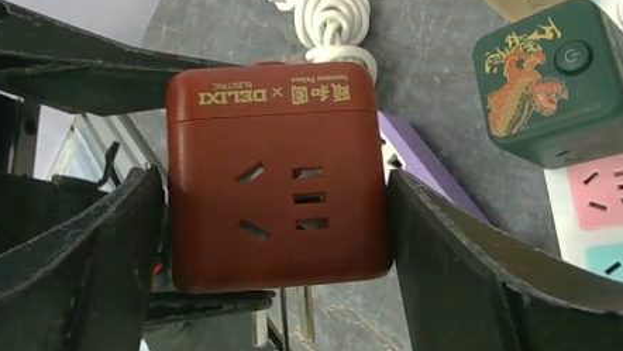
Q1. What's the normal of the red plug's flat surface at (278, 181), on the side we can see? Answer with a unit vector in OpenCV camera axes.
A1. (0.08, -0.09, -0.99)

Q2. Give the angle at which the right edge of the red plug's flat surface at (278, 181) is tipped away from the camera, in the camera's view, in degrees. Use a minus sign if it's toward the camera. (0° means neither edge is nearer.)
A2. 1

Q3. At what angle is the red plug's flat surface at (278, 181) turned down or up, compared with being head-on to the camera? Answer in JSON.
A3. {"direction": "up", "degrees": 5}

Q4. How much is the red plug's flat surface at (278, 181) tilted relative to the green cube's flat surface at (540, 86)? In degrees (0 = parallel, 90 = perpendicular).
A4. 47°

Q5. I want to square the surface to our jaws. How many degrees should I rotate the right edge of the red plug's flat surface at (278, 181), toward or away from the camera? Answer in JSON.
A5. {"turn": "toward", "degrees": 1}

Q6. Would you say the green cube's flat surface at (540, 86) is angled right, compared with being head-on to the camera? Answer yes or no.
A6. No

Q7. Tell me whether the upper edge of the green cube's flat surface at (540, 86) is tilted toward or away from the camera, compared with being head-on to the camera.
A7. Away

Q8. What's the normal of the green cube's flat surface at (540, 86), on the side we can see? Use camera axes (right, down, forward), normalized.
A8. (-0.67, -0.17, -0.72)

